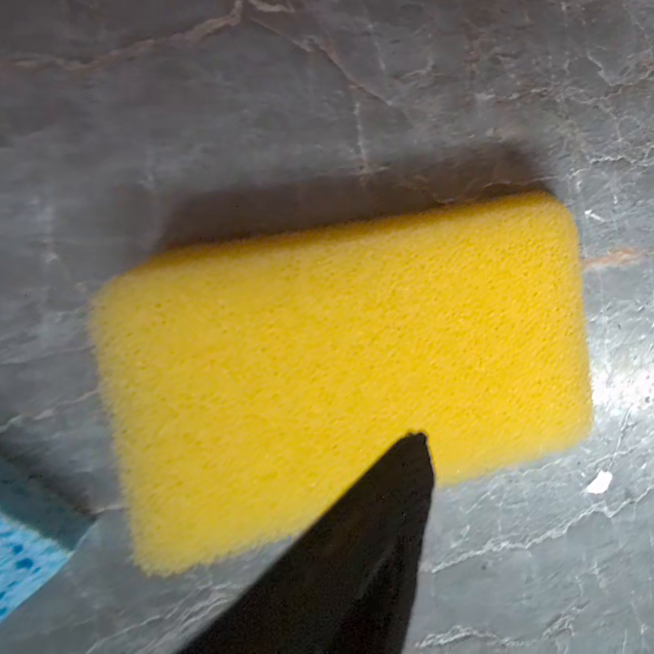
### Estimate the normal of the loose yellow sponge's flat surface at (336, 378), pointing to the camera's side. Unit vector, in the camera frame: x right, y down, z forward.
[-0.13, 0.32, -0.94]

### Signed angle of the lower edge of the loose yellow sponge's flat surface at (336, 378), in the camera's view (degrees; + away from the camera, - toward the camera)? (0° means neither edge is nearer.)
23

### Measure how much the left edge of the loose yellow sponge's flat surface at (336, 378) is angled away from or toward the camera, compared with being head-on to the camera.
7° away from the camera

